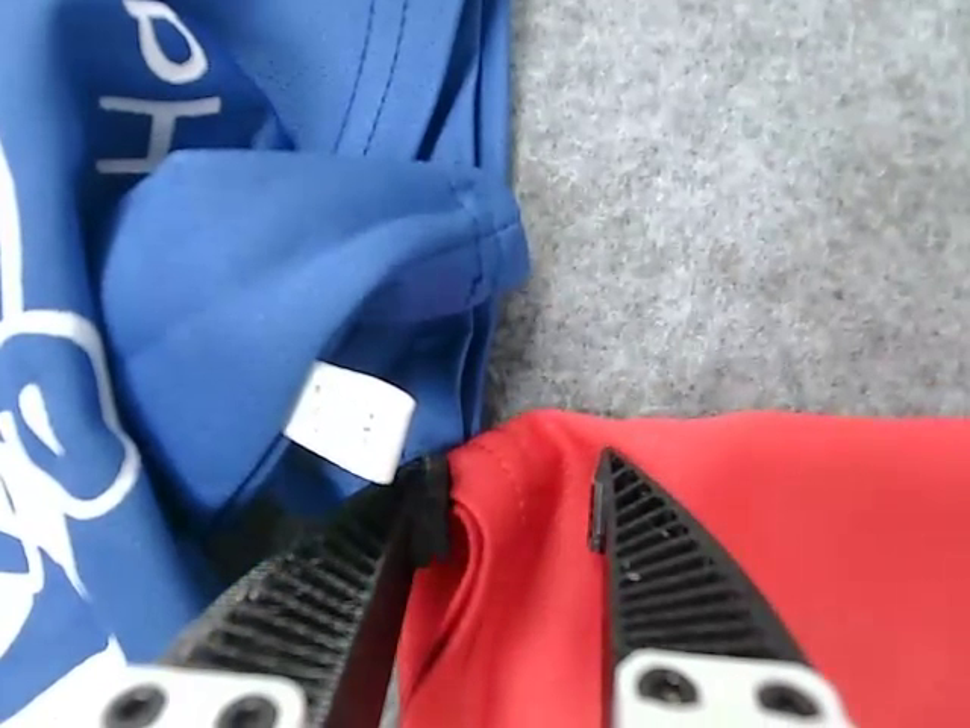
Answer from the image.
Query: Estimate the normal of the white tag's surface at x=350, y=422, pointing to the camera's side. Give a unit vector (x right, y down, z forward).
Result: (-0.18, 0.29, -0.94)
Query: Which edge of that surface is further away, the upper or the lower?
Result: The lower edge.
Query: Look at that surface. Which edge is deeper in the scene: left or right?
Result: The left edge.
